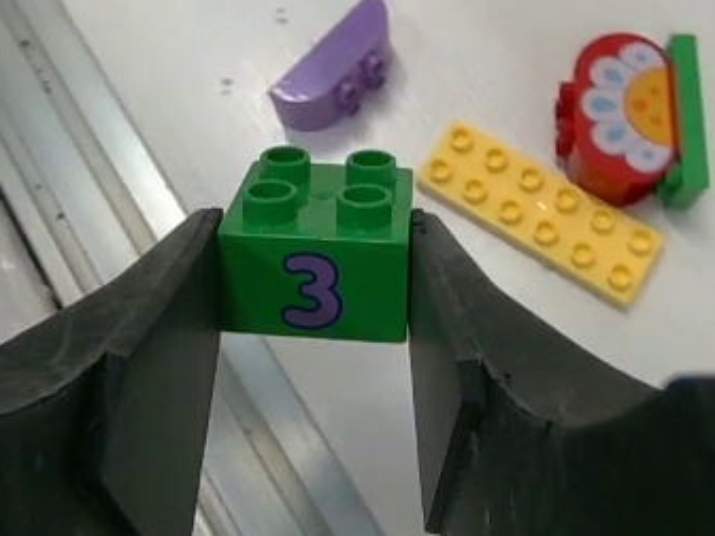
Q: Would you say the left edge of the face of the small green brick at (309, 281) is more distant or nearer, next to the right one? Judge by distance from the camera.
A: more distant
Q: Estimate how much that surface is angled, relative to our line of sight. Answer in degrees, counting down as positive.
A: 35
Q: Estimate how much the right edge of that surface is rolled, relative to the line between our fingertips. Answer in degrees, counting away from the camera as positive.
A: -5
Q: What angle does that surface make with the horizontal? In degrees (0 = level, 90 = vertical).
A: 47 degrees
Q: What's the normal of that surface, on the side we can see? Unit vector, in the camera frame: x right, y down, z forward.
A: x=-0.08, y=0.56, z=-0.83
